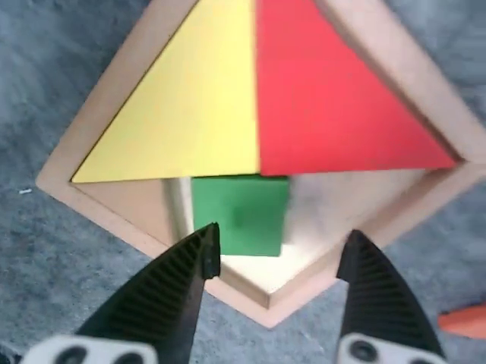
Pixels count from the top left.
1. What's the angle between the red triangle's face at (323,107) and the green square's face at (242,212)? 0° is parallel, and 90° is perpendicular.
1 degree
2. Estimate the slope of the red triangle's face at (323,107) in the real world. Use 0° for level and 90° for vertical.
1 degree
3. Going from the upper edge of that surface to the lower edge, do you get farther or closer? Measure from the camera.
Farther
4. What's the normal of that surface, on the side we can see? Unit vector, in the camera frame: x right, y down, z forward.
x=-0.03, y=0.46, z=-0.89
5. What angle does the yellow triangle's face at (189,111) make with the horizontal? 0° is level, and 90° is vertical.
2 degrees
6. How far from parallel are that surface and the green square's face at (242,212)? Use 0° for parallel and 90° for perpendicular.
2 degrees
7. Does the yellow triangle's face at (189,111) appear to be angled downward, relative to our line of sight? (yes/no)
Yes
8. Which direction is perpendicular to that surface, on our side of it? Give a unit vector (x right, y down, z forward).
x=-0.03, y=0.45, z=-0.89
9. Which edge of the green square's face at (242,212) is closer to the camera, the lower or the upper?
Upper
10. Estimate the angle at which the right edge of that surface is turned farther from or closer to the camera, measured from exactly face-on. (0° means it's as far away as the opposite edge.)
2 degrees closer
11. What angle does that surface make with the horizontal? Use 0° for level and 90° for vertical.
0 degrees
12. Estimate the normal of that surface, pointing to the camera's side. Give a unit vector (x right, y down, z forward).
x=-0.03, y=0.48, z=-0.88
